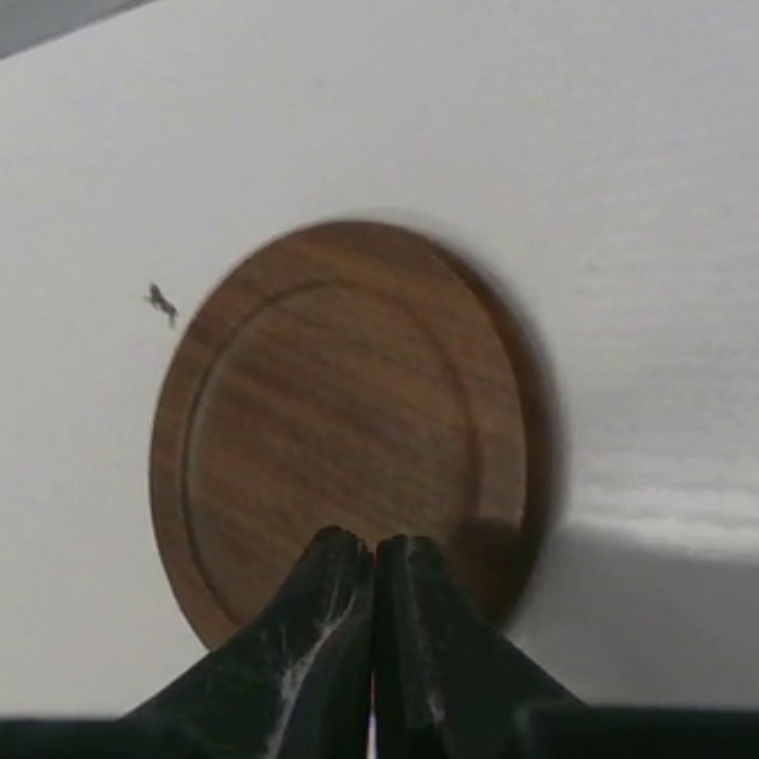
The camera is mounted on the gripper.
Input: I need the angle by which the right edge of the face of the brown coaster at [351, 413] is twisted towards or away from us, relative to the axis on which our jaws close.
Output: towards us by 36°
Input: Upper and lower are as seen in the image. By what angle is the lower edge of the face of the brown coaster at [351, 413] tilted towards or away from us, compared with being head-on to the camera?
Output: towards us by 5°
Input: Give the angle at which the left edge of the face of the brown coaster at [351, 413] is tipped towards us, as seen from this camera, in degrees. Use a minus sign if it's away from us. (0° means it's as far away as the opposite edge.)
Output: -38
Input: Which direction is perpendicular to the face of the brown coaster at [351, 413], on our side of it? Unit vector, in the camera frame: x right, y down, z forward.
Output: [-0.59, -0.10, -0.80]
